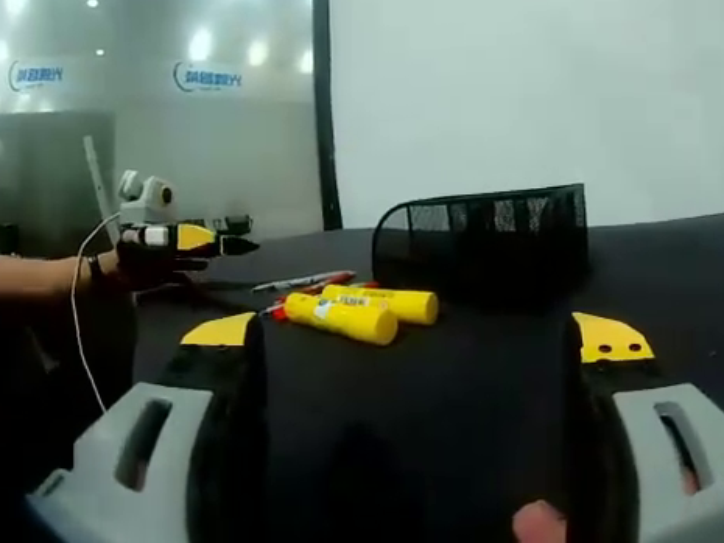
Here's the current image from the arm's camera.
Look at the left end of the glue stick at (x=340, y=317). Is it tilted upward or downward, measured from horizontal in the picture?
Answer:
Up
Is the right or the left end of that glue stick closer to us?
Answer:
Right
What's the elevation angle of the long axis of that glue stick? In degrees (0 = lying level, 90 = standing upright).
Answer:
1 deg
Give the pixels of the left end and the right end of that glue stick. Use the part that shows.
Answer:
(x=284, y=302) and (x=396, y=330)
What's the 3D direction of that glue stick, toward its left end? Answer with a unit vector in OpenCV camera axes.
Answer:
x=-0.75, y=-0.07, z=0.65
